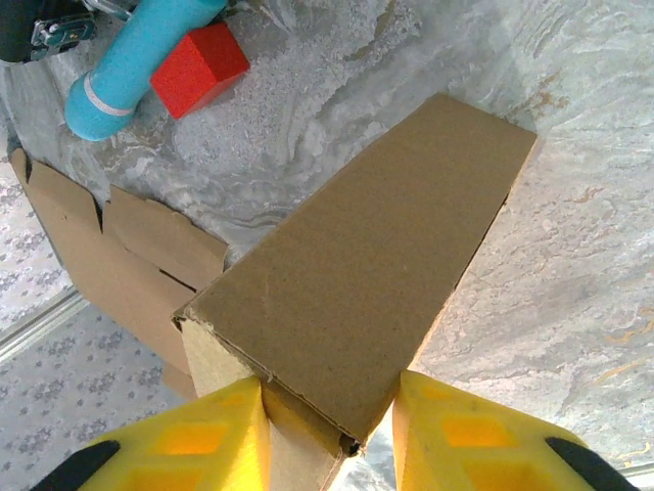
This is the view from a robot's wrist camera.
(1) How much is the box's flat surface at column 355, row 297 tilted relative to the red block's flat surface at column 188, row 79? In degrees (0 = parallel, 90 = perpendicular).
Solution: 88°
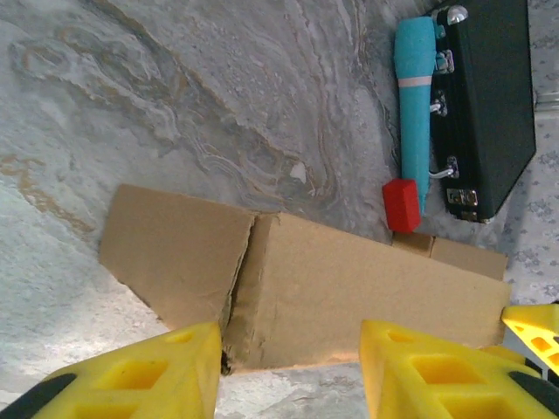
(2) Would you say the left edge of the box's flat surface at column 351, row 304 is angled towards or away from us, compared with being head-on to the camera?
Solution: Towards
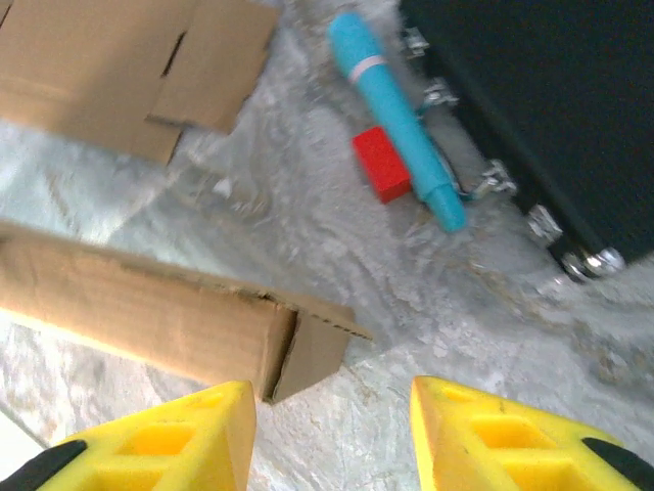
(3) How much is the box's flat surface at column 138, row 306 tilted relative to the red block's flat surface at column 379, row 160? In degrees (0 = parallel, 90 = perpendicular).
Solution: 12°
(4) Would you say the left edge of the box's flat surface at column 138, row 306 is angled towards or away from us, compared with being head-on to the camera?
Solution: Away
